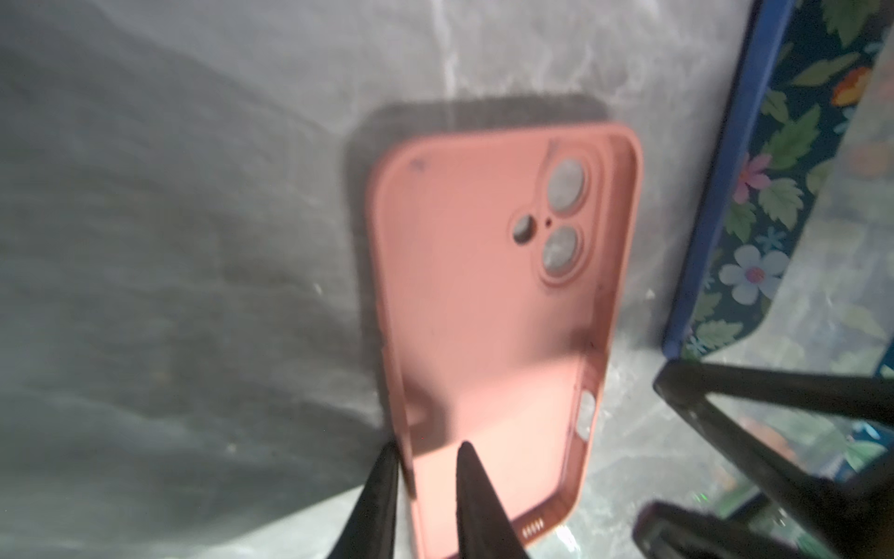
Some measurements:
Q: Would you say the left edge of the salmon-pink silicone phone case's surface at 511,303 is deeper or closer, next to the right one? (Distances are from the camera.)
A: Closer.
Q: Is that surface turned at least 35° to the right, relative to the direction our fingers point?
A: No.
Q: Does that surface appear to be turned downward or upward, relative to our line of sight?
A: Downward.
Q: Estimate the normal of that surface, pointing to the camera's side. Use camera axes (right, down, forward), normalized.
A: x=0.44, y=0.33, z=-0.83
